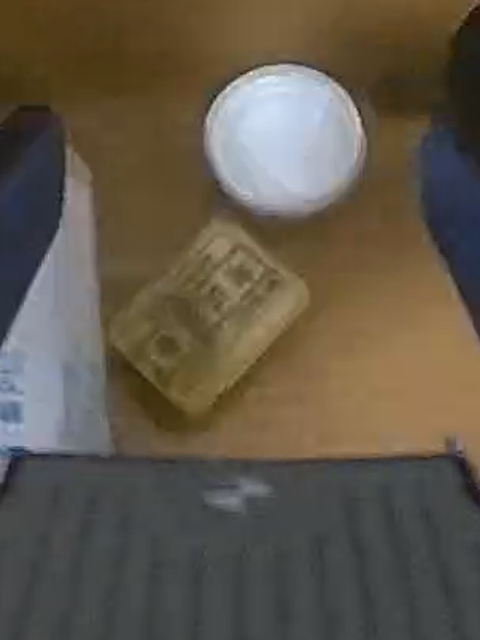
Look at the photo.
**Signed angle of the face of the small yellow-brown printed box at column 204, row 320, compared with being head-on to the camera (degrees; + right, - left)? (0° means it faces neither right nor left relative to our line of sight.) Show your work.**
Normal (right, down, forward): (-0.01, -0.28, -0.96)
Result: -2

